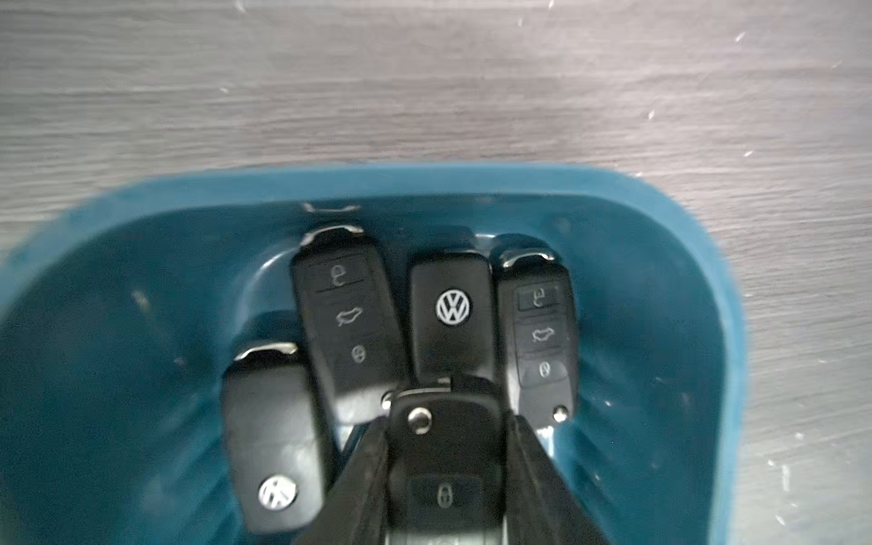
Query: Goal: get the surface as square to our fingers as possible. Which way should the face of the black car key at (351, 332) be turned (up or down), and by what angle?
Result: turn it down by 22°
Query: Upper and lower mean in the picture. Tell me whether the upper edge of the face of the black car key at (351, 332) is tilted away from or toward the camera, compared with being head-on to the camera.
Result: toward
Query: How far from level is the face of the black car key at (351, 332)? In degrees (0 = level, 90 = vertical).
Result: 4°
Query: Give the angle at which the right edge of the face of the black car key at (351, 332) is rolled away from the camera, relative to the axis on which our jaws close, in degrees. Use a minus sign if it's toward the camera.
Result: 7
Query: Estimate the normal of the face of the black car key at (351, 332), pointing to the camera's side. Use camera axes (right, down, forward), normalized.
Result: [0.11, 0.12, -0.99]
